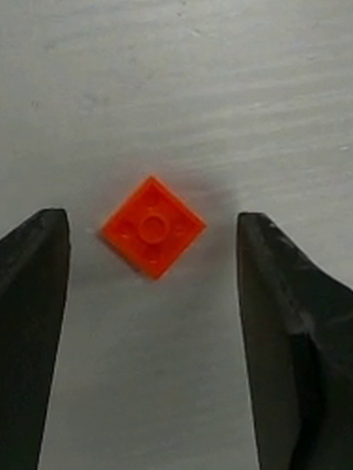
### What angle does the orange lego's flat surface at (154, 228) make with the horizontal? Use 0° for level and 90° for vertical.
3°

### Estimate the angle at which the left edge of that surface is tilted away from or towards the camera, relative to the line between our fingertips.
9° towards the camera

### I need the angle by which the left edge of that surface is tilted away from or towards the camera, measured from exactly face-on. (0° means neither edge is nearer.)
5° towards the camera

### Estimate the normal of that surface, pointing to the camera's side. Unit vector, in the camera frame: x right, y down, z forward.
(0.12, 0.07, -0.99)

